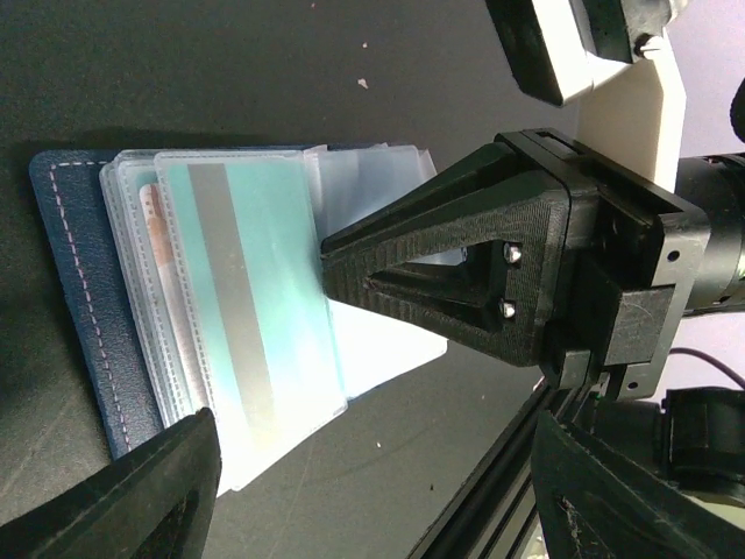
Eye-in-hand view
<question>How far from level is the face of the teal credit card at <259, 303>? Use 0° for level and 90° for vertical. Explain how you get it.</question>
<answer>Normal (right, down, forward): x=0.76, y=-0.01, z=-0.65
Up: x=0.78, y=-0.02, z=-0.63
Result: 1 deg.</answer>
